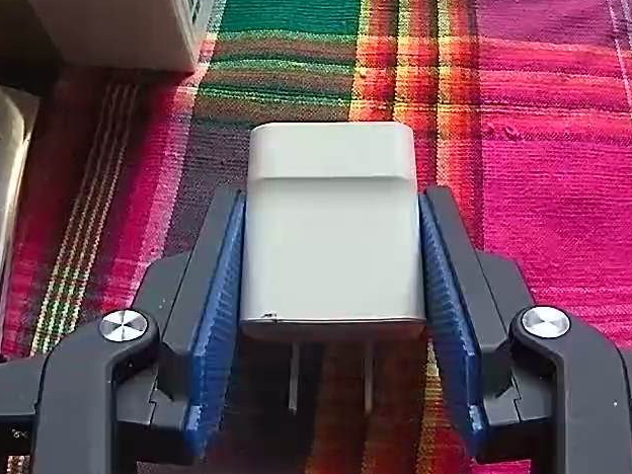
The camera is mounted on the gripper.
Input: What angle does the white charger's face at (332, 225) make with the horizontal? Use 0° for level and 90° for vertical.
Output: 5 deg
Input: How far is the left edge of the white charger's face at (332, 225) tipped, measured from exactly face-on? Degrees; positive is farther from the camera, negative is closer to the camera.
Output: 2
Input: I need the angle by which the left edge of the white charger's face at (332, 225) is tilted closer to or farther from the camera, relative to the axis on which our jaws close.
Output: farther from the camera by 3 deg
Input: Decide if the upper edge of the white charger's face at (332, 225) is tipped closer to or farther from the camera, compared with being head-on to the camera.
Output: farther from the camera
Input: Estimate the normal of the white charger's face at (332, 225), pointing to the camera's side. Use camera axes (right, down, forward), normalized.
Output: [-0.06, -0.29, -0.96]
